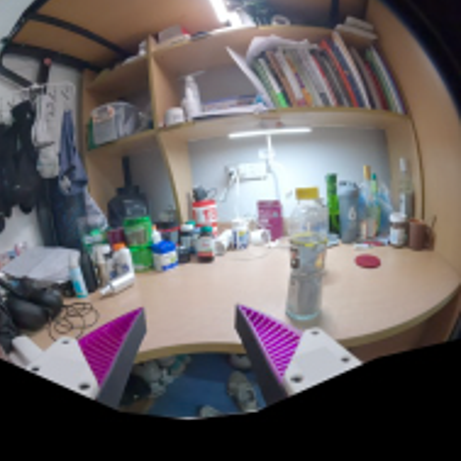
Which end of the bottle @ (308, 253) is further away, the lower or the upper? Lower.
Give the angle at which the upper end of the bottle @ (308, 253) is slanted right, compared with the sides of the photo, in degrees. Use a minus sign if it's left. 2
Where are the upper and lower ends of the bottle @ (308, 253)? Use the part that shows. (307, 188) and (301, 318)
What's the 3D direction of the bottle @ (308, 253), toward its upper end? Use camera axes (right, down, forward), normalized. [-0.07, -0.98, -0.17]
